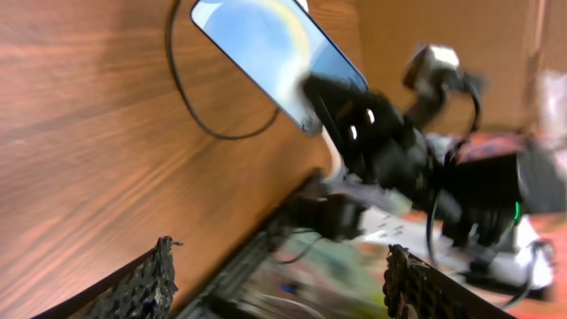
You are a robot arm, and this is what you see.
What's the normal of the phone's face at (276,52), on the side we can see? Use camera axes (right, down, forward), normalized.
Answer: (-0.05, 0.44, -0.90)
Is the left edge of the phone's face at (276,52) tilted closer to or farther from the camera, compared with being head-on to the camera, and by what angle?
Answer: 4 deg farther from the camera
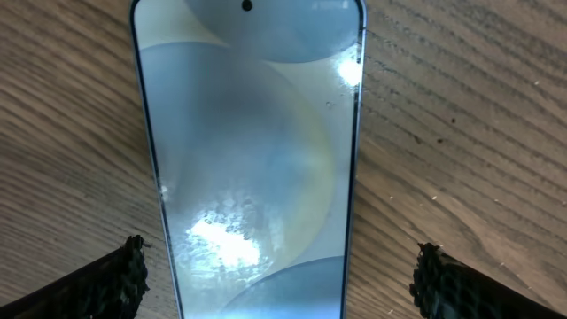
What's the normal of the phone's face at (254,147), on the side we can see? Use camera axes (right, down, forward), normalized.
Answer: (0.03, 0.31, -0.95)
